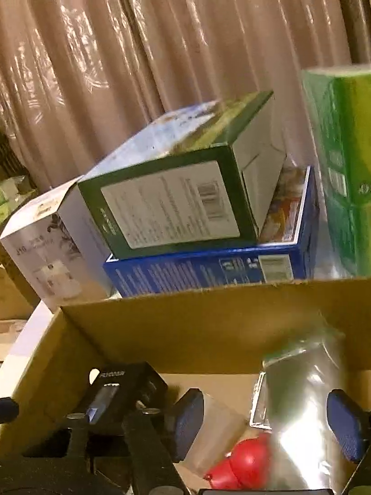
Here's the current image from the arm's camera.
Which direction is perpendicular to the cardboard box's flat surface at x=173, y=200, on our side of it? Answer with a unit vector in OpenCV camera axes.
(-0.33, 0.61, -0.72)
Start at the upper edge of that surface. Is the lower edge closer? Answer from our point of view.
No
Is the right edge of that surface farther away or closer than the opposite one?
Closer
